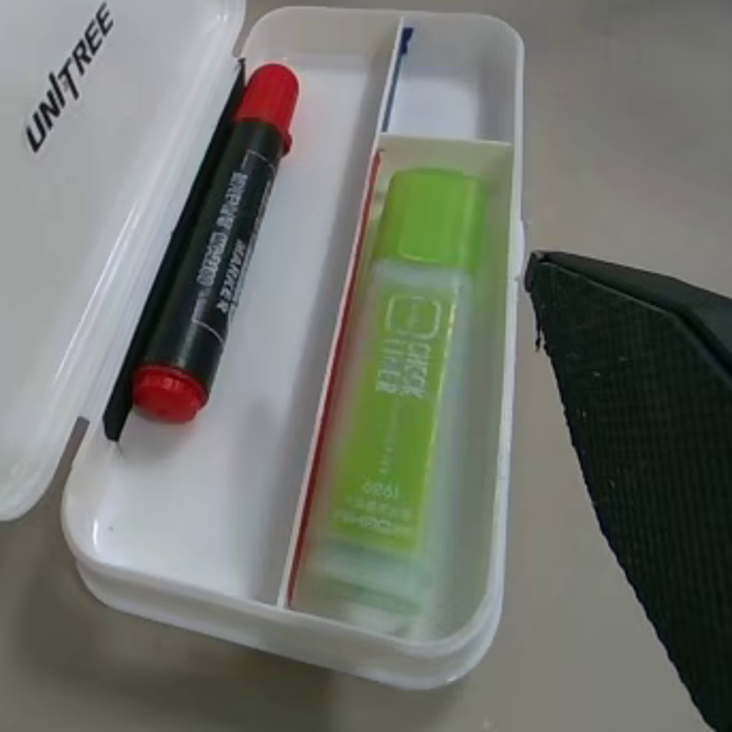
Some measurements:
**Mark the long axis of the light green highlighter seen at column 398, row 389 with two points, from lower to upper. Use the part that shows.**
column 350, row 624 and column 441, row 169

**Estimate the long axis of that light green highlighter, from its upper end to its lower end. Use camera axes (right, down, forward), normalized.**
[-0.20, 0.84, -0.51]

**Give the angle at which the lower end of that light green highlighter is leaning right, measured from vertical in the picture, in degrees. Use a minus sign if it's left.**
-11

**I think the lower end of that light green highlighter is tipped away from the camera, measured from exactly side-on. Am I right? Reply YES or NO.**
NO

